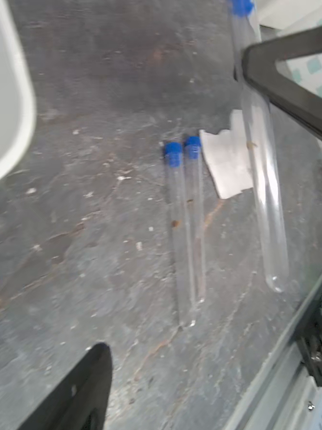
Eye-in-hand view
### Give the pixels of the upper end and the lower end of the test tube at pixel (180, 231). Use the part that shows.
(172, 141) and (188, 326)

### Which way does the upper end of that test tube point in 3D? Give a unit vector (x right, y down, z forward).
x=-0.08, y=-0.96, z=0.26

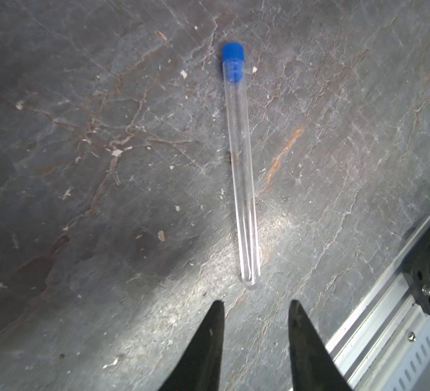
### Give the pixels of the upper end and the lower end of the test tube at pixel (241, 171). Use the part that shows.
(231, 42) and (251, 288)

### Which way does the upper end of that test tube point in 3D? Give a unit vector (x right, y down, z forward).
x=-0.10, y=-0.99, z=-0.07

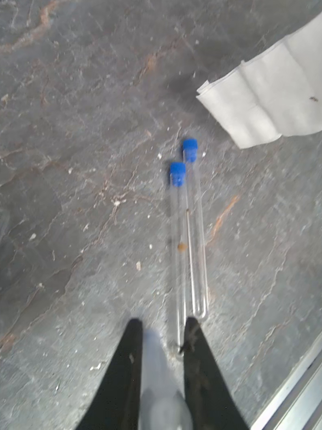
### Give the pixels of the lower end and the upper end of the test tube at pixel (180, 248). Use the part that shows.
(183, 347) and (177, 162)

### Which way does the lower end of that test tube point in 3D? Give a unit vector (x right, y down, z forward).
x=0.01, y=0.98, z=-0.19

